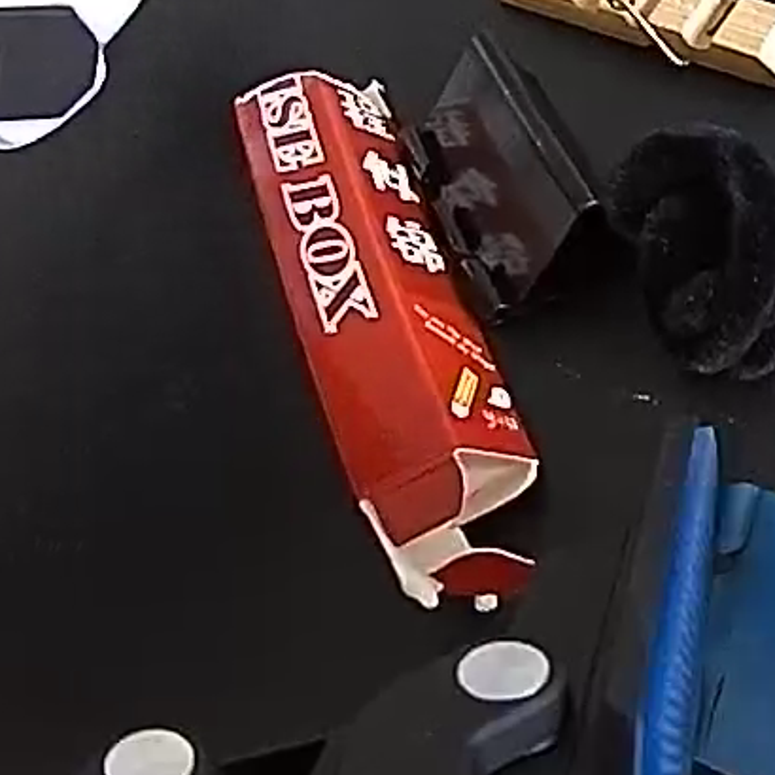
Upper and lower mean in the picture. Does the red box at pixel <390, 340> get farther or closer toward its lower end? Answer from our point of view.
Closer

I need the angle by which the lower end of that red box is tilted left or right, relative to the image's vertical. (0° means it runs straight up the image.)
19 degrees right

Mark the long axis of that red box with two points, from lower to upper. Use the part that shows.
<492, 605> and <304, 69>

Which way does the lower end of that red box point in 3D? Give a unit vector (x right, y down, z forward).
[0.28, 0.80, -0.53]

